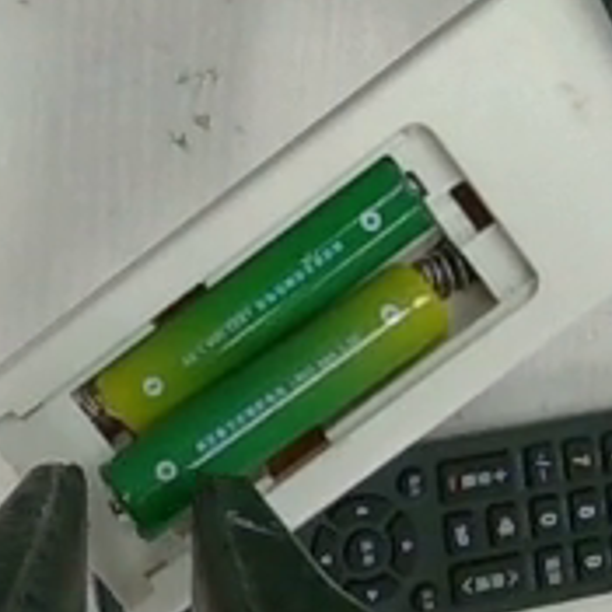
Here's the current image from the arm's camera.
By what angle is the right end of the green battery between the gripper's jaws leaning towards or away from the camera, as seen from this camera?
3 degrees towards the camera.

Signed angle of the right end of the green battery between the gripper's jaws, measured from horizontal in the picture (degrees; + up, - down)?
35

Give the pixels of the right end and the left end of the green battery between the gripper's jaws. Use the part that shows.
(420, 189) and (102, 413)

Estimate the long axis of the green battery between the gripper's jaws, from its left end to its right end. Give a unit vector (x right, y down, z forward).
(0.82, -0.58, -0.03)

